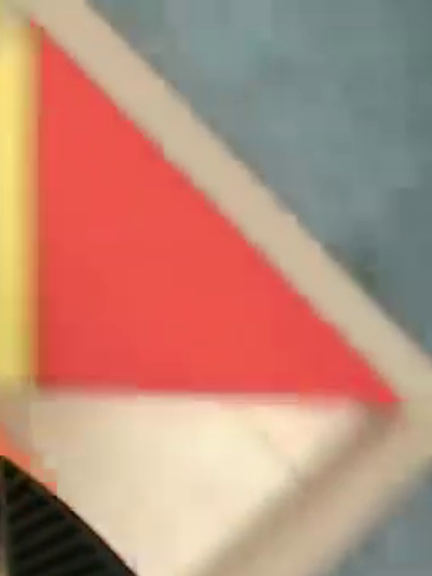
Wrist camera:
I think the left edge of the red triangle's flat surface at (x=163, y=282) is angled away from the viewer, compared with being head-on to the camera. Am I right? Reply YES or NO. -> NO
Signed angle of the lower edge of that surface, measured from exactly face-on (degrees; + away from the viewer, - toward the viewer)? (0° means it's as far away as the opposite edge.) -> -6
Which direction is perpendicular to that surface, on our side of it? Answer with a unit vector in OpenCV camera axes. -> x=0.36, y=-0.09, z=-0.93
